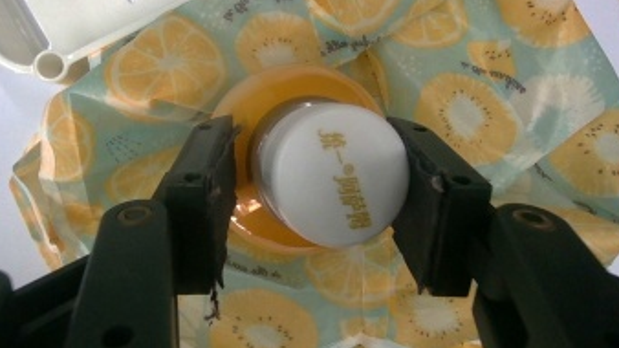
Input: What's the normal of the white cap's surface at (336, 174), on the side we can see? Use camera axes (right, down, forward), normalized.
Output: x=0.16, y=0.04, z=-0.99
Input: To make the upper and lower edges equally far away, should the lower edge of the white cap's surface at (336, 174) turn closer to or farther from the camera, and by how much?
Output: Turn it closer to the camera by 3°
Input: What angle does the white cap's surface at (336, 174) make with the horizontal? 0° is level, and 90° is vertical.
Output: 6°
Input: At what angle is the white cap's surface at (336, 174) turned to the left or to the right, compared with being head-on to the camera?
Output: To the right by 13°
